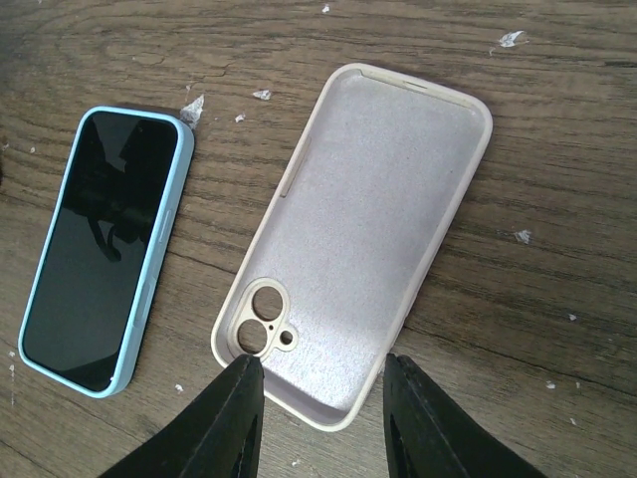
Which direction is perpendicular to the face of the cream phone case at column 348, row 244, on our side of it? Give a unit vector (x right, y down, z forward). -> (-0.27, -0.11, -0.95)
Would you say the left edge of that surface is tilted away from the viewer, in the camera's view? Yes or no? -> Yes
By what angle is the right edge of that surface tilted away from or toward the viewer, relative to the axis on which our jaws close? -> Toward the viewer by 15°
